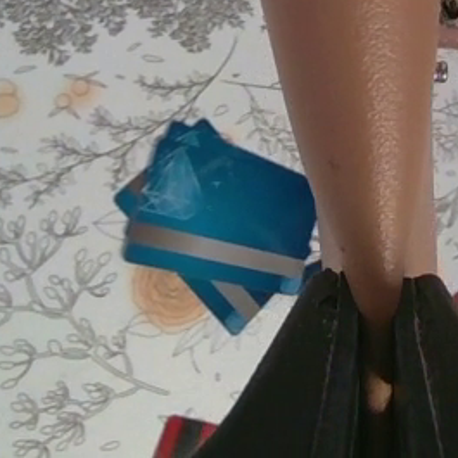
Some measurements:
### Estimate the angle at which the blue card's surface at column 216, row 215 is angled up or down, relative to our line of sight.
5° down.

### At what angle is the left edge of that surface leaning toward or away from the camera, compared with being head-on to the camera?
22° toward.

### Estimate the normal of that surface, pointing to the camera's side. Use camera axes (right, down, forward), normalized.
x=0.38, y=0.10, z=-0.92

